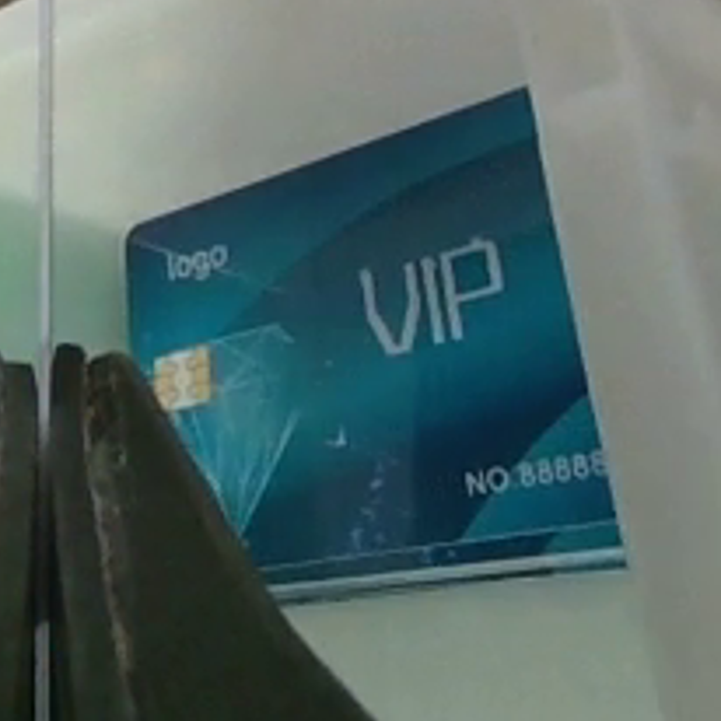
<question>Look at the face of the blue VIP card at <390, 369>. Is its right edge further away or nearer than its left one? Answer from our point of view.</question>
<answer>nearer</answer>
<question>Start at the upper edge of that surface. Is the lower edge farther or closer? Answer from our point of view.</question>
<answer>closer</answer>
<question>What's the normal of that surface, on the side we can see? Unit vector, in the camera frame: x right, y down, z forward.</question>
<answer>[-0.58, -0.13, -0.81]</answer>
